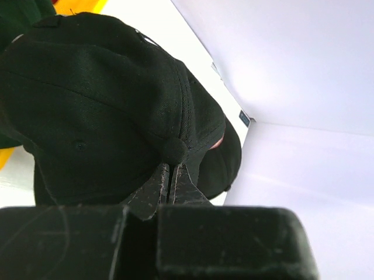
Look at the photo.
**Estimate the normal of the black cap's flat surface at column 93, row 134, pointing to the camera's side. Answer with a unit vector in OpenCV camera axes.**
(0.08, 0.13, -0.99)

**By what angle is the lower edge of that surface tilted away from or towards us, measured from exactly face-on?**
6 deg away from us

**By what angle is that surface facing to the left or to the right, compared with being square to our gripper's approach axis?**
5 deg to the right

